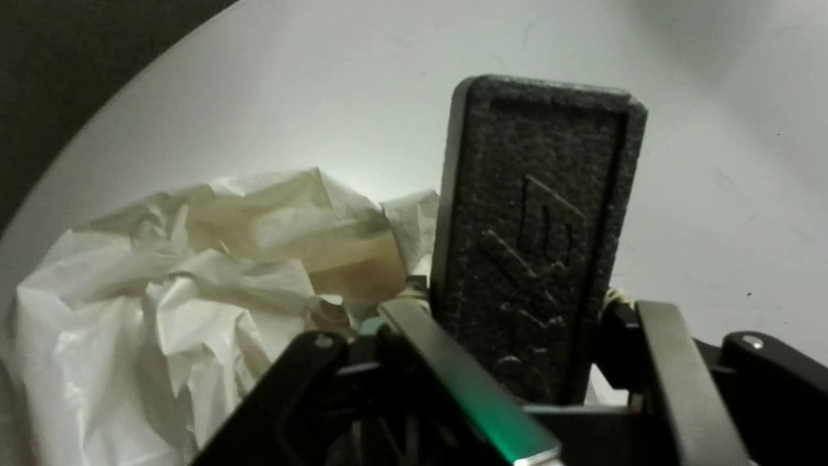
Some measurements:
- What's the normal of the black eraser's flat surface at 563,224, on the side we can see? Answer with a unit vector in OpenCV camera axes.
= [0.06, 0.21, -0.98]
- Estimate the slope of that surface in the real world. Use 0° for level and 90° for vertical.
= 9°
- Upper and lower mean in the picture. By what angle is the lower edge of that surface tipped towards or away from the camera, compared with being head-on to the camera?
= Away from the camera by 12°
